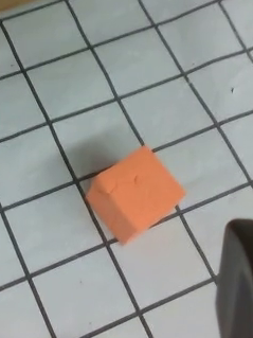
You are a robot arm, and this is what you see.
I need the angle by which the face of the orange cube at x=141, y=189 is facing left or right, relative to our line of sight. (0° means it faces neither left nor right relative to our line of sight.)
right by 16 deg
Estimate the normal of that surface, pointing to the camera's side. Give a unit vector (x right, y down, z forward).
(0.24, -0.30, -0.92)
